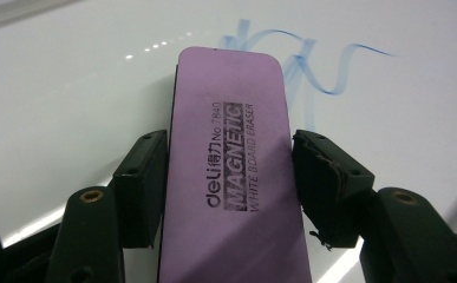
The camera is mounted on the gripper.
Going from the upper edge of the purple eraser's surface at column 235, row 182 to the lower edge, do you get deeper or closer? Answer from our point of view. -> closer
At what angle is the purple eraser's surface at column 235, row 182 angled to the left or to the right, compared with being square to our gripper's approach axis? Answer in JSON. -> {"direction": "right", "degrees": 6}
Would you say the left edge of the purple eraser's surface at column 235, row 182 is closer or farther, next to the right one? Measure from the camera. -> closer
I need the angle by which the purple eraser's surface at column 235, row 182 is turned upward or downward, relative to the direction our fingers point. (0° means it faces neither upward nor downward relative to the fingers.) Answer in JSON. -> {"direction": "up", "degrees": 42}
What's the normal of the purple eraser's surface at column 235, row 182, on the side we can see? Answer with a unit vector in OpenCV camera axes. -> [0.15, -0.42, -0.90]
